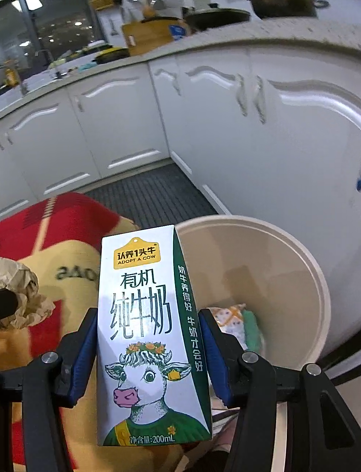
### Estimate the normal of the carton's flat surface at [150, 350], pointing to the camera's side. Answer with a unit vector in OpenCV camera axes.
x=-0.09, y=-0.68, z=-0.73

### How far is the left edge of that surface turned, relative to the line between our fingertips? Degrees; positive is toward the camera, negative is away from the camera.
-12

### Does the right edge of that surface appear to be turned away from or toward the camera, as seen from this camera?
Toward the camera.

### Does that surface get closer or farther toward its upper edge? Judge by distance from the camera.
Farther.

